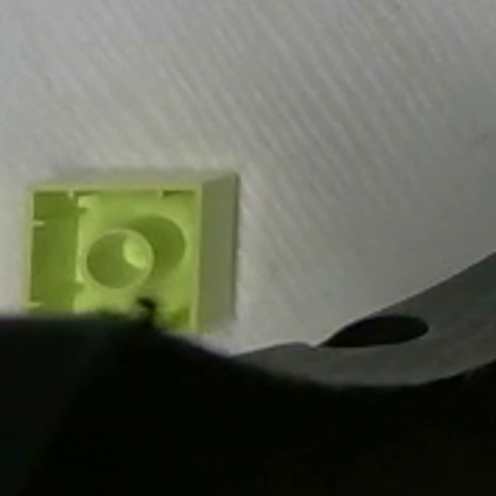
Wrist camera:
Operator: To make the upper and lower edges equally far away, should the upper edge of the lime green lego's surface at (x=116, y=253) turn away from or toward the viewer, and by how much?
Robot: turn it away from the viewer by 10 degrees
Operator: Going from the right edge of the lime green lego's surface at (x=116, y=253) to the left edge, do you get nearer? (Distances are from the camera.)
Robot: no
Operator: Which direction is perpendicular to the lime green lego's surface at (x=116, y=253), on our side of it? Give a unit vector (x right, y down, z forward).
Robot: [-0.29, 0.16, -0.94]
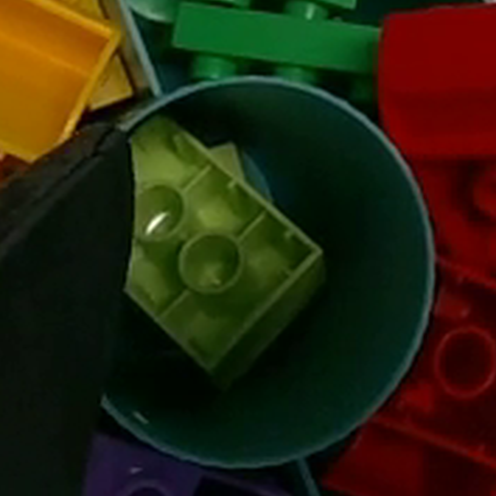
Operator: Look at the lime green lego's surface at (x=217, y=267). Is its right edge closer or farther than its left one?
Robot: farther
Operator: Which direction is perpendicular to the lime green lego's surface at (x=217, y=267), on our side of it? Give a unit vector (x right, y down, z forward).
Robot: [0.27, 0.15, -0.95]
